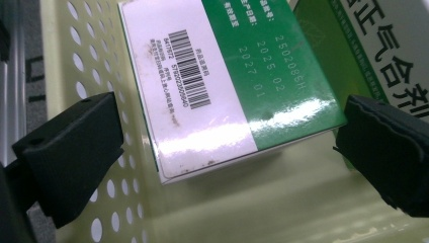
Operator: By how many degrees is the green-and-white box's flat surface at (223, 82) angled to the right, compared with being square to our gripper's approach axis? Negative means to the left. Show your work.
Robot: Normal (right, down, forward): (0.02, -0.24, -0.97)
Fingers: (0.00, -0.30, 0.95)
Result: 2
